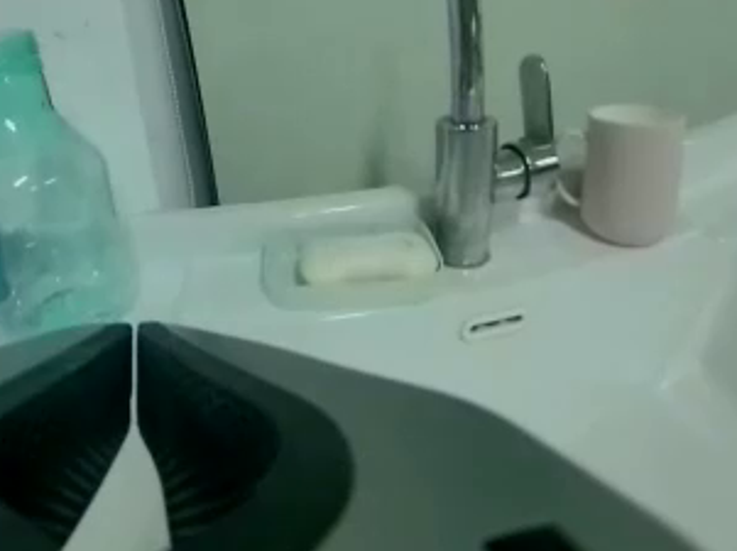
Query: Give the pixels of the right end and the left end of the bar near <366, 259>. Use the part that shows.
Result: <438, 249> and <297, 266>
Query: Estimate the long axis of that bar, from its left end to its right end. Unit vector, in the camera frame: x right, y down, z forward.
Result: [0.97, -0.12, 0.23]
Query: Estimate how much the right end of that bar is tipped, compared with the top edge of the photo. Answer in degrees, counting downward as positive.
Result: -7
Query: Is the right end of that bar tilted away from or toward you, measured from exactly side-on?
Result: Away.
